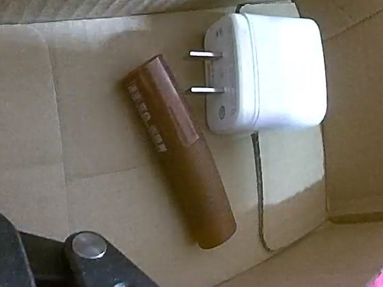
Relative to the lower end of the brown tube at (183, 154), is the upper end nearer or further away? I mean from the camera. Nearer
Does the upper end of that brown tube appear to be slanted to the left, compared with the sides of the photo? Yes
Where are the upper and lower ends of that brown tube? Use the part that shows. (142, 63) and (214, 248)
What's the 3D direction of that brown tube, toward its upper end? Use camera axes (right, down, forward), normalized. [-0.42, -0.87, -0.26]
